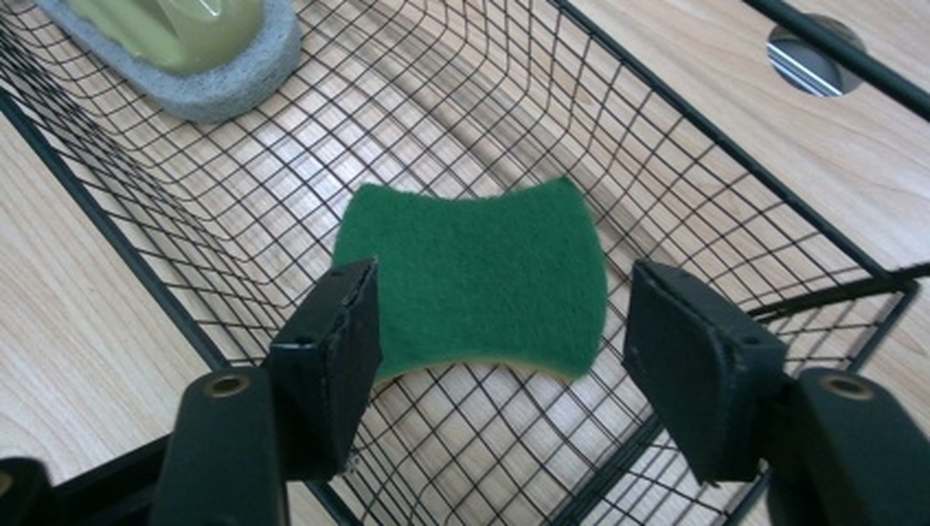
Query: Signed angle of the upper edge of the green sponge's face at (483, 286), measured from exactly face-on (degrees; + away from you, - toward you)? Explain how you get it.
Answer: Normal (right, down, forward): [-0.06, -0.20, -0.98]
Result: 9
